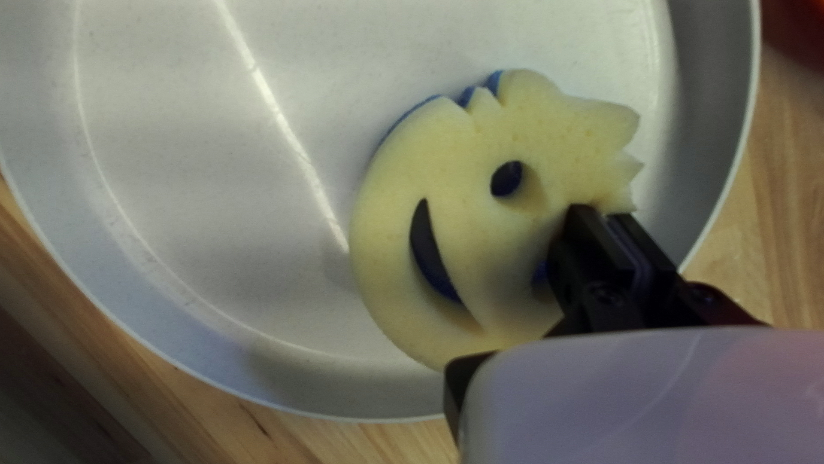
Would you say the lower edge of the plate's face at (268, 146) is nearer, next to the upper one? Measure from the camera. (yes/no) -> No.
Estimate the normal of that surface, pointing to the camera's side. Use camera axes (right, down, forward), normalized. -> x=0.05, y=0.39, z=-0.92
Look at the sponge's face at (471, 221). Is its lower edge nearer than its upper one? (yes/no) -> No.
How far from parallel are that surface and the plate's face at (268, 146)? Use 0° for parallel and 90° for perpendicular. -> 12 degrees.
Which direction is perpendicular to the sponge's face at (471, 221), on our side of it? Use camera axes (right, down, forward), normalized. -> x=-0.05, y=0.22, z=-0.97
